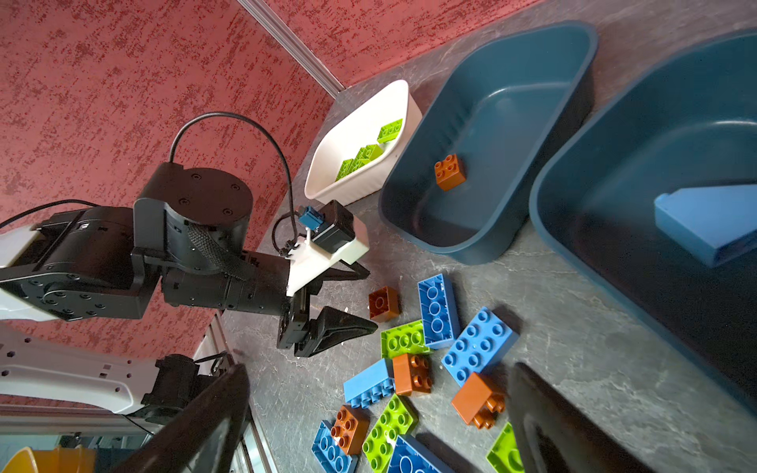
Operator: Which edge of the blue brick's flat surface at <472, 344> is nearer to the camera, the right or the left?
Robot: the right edge
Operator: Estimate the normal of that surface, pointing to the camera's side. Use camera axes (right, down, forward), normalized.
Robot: (-0.65, -0.43, -0.63)
